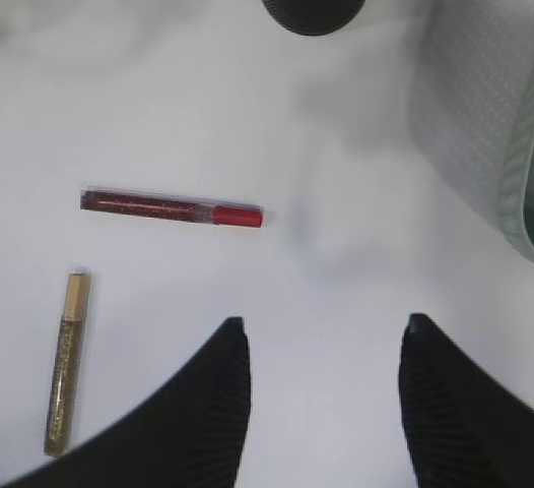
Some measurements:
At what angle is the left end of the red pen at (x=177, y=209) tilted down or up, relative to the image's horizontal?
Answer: 6 degrees up.
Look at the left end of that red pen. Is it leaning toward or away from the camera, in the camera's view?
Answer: Away.
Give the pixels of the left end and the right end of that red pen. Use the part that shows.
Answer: (x=81, y=199) and (x=262, y=219)
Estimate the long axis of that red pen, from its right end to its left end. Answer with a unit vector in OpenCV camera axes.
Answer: x=-0.97, y=-0.11, z=0.20
